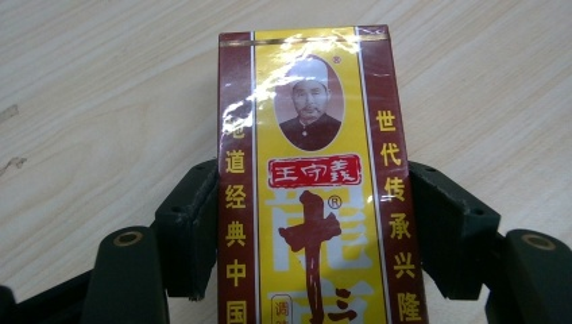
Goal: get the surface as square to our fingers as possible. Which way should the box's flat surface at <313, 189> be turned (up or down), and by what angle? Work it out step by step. Normal (right, down, forward): [0.00, -0.18, -0.98]
Fingers: [0.00, -0.30, 0.95]
Result: turn it 28 deg down
